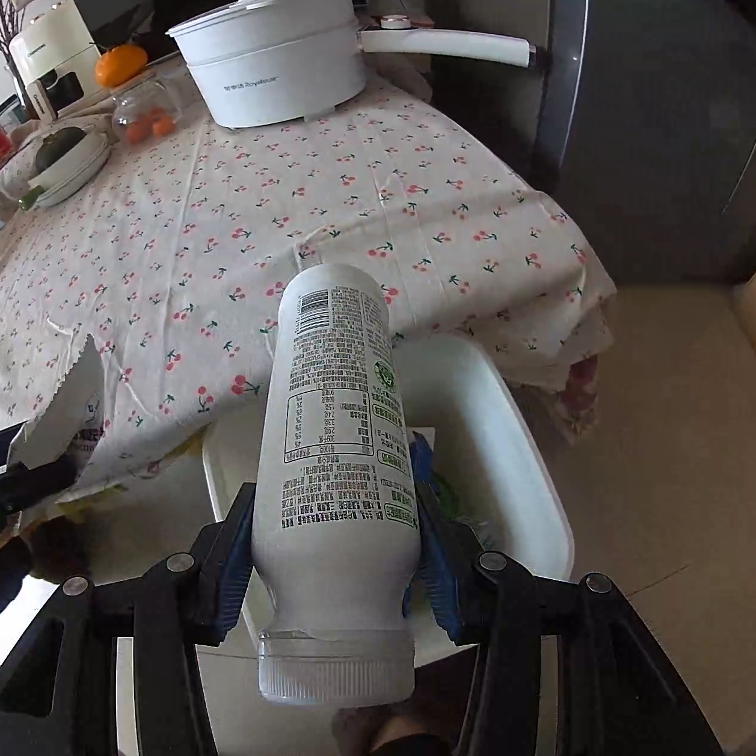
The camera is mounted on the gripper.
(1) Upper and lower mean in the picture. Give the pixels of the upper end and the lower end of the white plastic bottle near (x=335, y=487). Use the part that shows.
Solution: (x=333, y=264) and (x=338, y=706)
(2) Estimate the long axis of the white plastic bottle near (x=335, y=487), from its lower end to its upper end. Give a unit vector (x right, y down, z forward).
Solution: (-0.08, -0.75, 0.65)
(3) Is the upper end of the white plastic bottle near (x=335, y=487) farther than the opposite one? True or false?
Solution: True
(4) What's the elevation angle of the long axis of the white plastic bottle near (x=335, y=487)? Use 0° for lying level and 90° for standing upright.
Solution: 15°
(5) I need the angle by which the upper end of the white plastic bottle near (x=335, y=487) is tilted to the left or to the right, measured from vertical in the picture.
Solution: To the left by 1°
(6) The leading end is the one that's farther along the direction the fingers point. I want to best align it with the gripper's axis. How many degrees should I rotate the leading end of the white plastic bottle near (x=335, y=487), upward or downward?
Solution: Turn it downward by 37°
